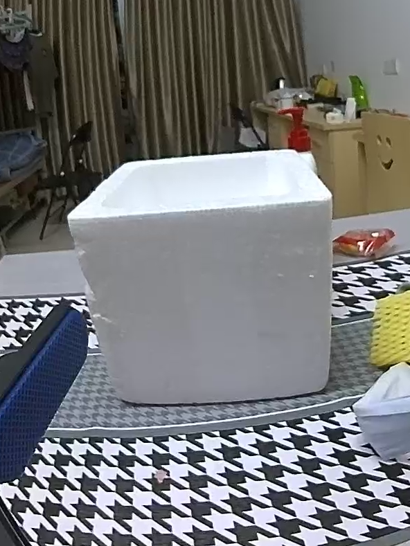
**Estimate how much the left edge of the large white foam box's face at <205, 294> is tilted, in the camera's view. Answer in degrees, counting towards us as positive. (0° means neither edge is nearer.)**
-3

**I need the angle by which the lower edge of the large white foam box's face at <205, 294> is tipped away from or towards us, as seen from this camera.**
29° away from us

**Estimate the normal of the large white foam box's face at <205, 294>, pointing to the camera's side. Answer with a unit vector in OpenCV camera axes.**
(-0.05, 0.44, -0.90)

